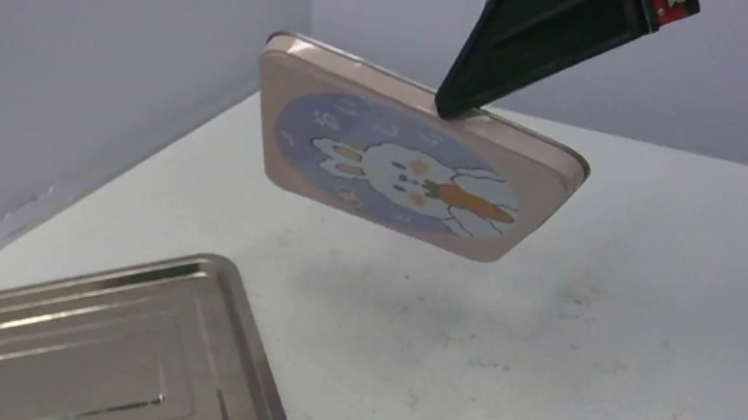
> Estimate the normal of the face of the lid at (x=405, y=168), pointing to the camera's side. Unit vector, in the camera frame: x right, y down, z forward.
x=-0.35, y=0.75, z=-0.55
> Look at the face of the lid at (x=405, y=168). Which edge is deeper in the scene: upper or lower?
Lower
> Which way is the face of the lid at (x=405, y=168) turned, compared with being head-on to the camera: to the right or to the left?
Left
